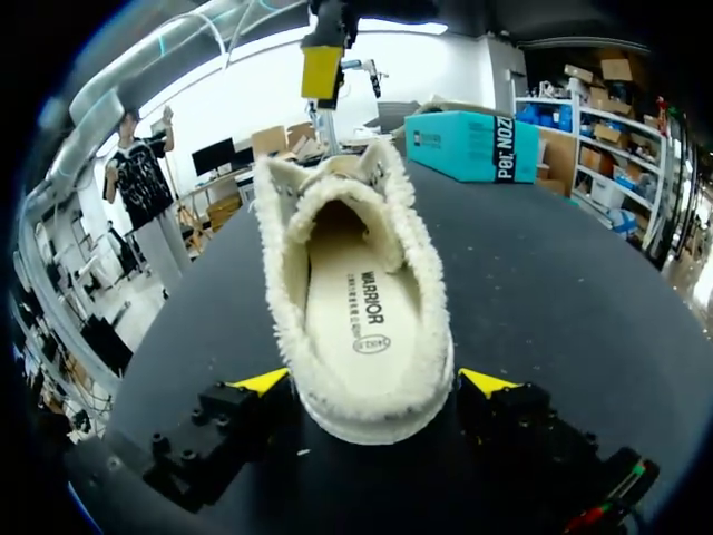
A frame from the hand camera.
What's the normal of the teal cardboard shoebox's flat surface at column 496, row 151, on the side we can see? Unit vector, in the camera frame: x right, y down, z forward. [0.12, 0.54, -0.83]
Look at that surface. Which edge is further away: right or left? the right edge
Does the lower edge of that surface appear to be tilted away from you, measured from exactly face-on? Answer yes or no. yes
